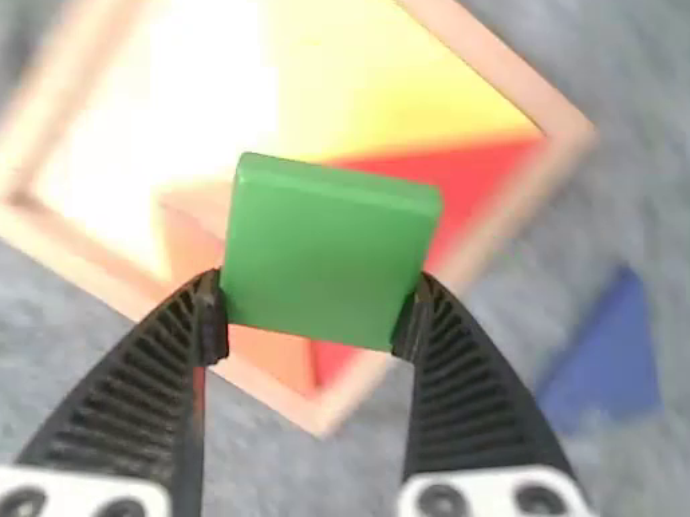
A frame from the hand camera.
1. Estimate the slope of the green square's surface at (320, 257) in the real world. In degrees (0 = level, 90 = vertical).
11°
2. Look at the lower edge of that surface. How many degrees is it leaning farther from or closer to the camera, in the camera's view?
32° farther from the camera
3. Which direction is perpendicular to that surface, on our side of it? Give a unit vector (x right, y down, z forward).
(-0.03, 0.54, -0.84)
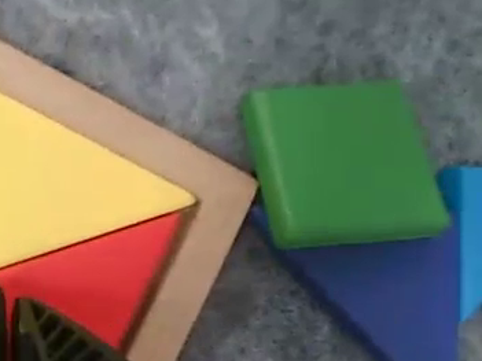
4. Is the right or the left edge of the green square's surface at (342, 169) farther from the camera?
The right edge
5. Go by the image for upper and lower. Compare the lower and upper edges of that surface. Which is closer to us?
The lower edge
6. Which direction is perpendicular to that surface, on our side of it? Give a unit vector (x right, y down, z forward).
(0.33, -0.36, -0.87)
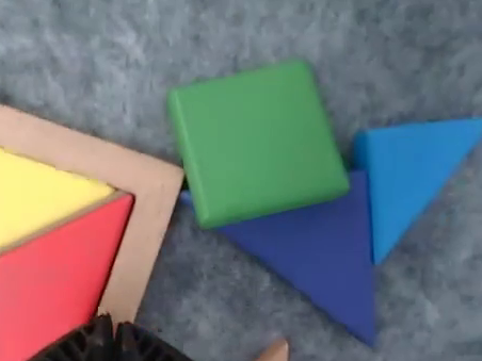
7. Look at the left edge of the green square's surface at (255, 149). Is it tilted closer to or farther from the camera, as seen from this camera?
Closer to the camera
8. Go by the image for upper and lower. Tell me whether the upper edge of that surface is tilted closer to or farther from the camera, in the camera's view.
Farther from the camera
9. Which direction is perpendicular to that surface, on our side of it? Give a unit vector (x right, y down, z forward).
(0.17, -0.30, -0.94)
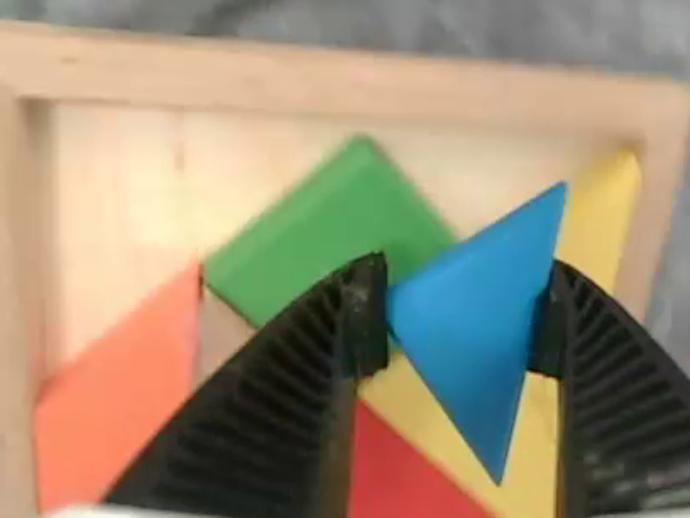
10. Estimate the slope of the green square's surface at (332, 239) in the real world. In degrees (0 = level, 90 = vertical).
0°
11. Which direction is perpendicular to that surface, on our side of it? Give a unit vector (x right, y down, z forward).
(0.20, 0.45, -0.87)
